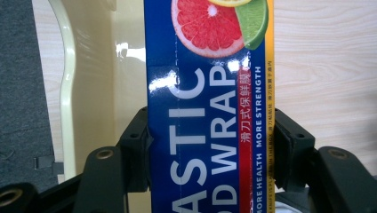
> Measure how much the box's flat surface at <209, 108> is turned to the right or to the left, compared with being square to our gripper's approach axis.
To the right by 2 degrees
